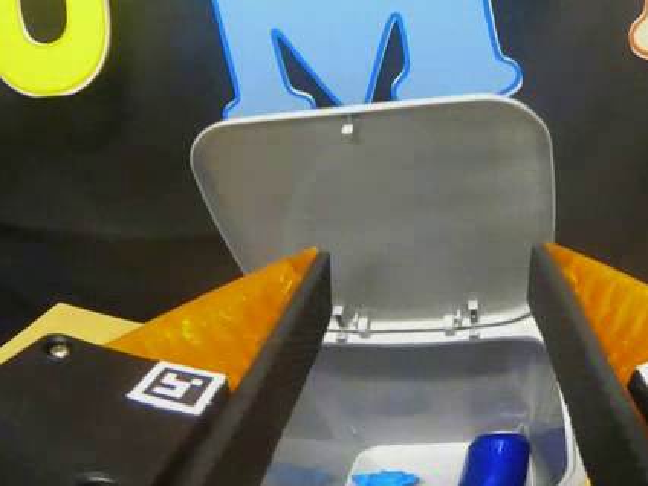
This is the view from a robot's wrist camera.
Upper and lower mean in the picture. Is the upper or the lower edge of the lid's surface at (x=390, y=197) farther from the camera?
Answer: The lower edge.
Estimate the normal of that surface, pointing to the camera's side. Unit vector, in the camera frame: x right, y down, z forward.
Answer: [-0.17, 0.69, -0.70]
